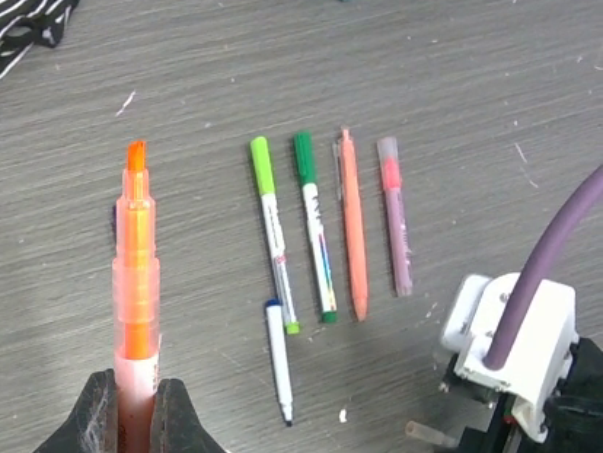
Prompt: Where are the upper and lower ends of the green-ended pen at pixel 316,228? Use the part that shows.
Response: 300,132 and 330,322

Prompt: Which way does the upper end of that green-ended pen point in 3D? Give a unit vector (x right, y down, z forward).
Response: (-0.16, -0.96, 0.25)

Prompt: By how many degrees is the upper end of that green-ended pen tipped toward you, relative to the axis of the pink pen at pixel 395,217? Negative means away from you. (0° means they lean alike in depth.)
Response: 3

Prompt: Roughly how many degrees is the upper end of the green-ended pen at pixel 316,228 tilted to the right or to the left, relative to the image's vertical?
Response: 9° left.

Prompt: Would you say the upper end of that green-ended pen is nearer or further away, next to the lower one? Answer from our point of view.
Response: Further away.

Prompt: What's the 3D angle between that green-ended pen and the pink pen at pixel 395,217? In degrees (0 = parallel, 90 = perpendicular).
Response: 4°.

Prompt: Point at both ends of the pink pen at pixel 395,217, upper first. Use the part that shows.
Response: 386,138 and 405,295

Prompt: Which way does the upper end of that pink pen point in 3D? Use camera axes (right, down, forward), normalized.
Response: (-0.10, -0.95, 0.29)

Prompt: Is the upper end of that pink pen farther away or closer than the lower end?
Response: Farther away.

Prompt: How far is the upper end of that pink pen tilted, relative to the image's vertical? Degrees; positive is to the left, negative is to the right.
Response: 7

